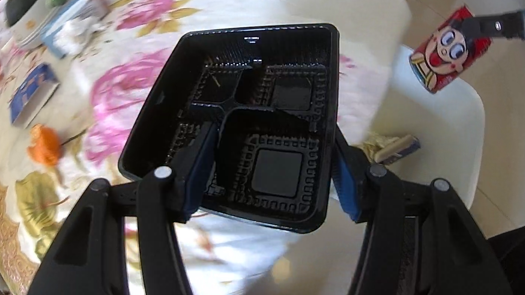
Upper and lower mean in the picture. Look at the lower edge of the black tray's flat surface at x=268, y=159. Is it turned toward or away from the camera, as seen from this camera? Toward the camera.
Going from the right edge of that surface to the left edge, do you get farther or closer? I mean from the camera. Farther.
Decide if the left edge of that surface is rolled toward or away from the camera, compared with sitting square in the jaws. Away from the camera.
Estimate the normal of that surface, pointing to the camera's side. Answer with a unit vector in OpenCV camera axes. x=-0.25, y=-0.37, z=-0.90
